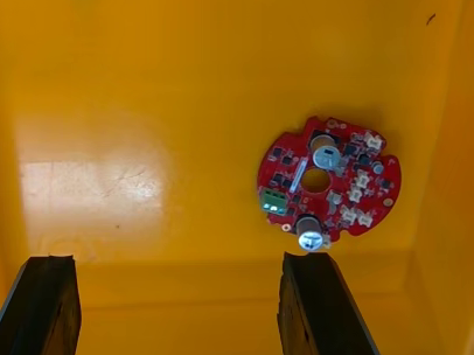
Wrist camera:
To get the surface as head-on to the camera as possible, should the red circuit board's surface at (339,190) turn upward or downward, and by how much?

Turn it upward by 34°.

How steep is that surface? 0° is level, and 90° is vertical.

11°.

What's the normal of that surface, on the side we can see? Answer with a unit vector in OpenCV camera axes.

[-0.06, 0.55, -0.84]

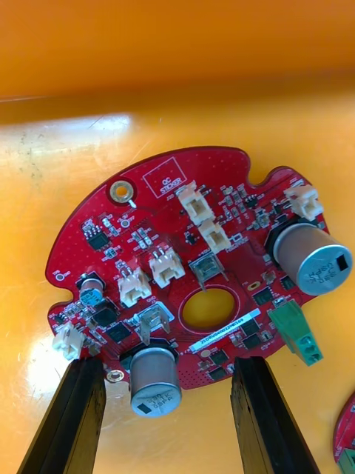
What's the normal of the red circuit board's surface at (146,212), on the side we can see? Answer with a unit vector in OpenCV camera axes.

[0.15, 0.44, -0.89]

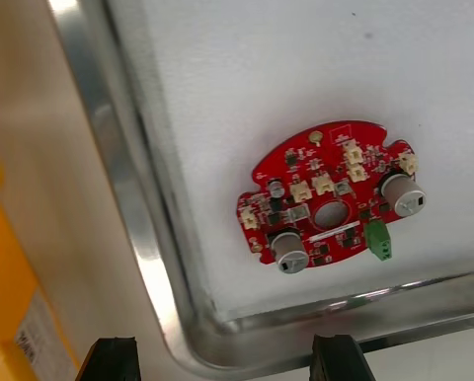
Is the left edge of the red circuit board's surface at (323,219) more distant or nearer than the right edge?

Nearer.

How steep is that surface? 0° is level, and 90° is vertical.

8°.

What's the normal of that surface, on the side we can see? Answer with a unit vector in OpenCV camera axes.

[0.16, 0.59, -0.79]

